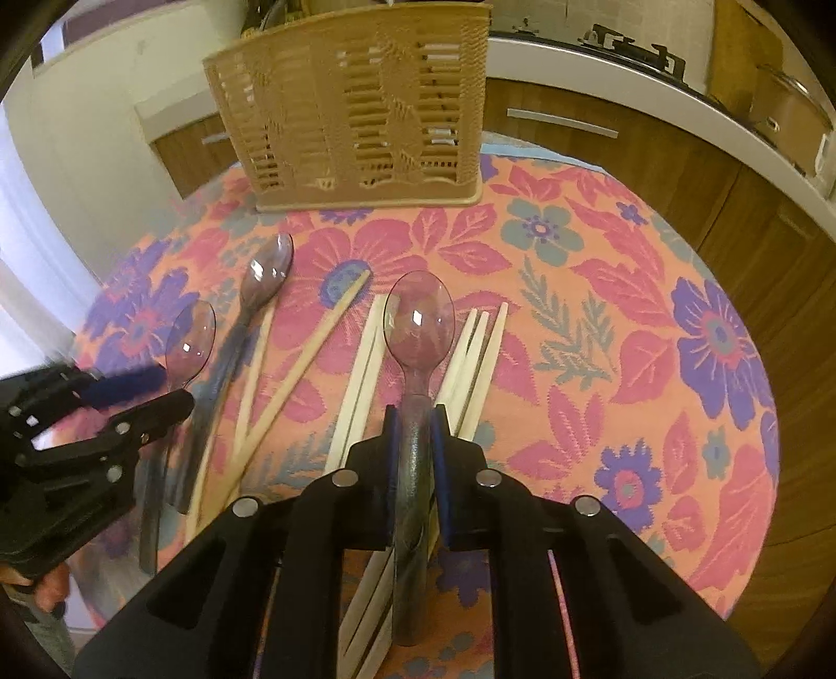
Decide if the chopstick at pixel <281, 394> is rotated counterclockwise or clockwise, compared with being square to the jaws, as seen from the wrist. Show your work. Ends: upper <368, 270>; lower <207, 524>
Axis, lower to upper (right, down, forward): (0.44, -0.79, 0.43)
Fingers: (-0.01, -0.25, 0.97)
Result: clockwise
